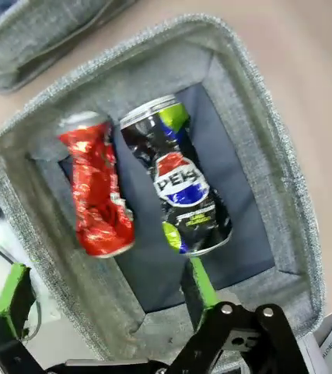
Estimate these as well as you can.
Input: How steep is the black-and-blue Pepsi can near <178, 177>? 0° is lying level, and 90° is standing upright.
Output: 3°
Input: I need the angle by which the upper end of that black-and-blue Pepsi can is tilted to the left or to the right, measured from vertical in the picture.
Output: 22° to the left
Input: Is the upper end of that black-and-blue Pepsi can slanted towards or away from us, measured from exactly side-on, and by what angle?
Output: 7° towards us
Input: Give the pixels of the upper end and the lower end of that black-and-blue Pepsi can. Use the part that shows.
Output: <145, 103> and <206, 253>
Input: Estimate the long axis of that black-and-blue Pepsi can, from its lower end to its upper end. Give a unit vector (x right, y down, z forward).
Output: (-0.38, -0.92, -0.12)
